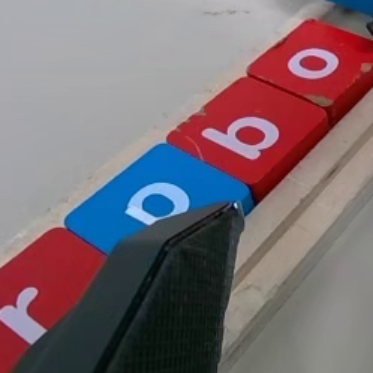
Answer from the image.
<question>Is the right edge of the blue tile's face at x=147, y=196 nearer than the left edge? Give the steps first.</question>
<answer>Normal (right, down, forward): (-0.24, -0.68, -0.70)
Result: yes</answer>
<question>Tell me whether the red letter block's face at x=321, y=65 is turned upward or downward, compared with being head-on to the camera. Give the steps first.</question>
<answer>Normal (right, down, forward): (-0.23, -0.66, -0.71)
Result: upward</answer>
